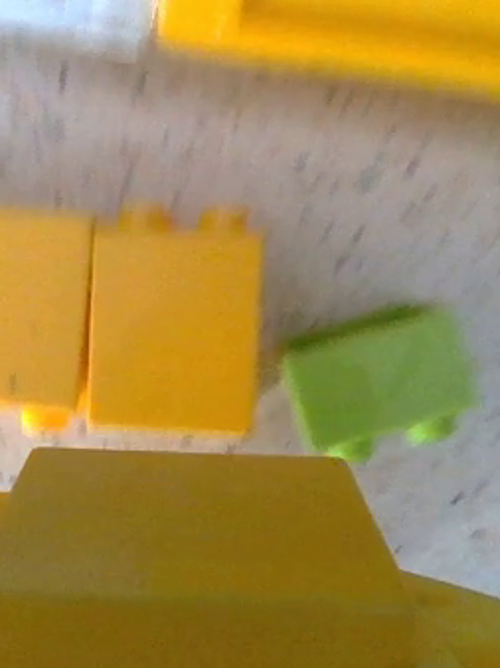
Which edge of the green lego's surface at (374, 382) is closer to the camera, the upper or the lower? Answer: Upper.
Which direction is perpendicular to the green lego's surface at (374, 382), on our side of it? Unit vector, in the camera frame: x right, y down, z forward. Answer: x=0.01, y=0.08, z=-1.00
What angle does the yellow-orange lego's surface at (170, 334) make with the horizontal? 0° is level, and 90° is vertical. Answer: 1 degree.
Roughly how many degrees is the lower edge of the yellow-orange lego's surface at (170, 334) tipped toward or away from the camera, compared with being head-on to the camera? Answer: 4 degrees away.
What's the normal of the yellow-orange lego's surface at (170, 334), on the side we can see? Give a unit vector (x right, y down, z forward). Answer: x=0.02, y=0.06, z=-1.00
